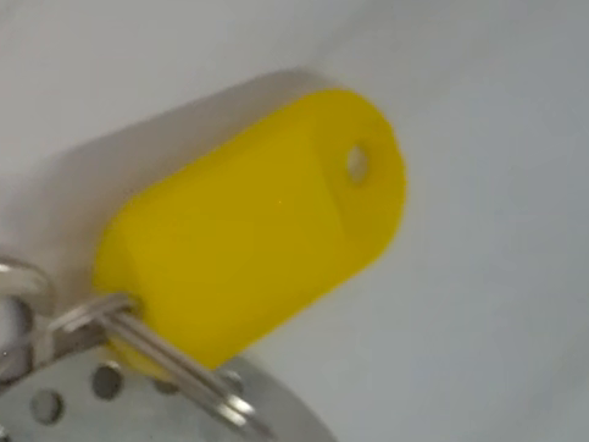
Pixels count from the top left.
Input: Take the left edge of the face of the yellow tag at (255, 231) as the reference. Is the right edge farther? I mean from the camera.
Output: yes
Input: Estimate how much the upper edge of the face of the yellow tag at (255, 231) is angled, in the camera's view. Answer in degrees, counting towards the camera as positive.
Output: -6
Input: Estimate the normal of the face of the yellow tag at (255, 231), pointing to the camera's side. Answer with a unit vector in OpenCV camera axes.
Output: (0.77, -0.07, -0.63)
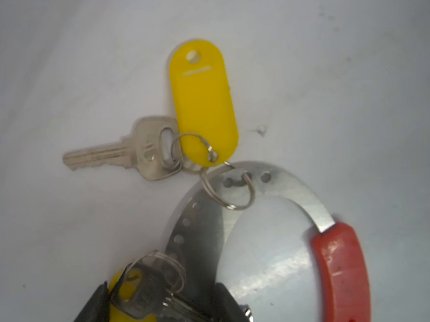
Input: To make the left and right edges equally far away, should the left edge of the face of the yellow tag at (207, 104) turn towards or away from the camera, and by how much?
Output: turn it 7 deg away from the camera
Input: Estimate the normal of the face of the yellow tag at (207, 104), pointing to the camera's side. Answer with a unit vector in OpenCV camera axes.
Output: (0.17, -0.06, -0.98)
